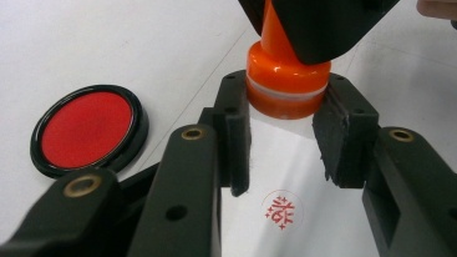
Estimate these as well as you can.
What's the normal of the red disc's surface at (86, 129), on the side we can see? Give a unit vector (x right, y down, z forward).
[-0.15, -0.51, -0.85]
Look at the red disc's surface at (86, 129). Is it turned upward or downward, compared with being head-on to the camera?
Up.
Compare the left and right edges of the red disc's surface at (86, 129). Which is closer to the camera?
Right.
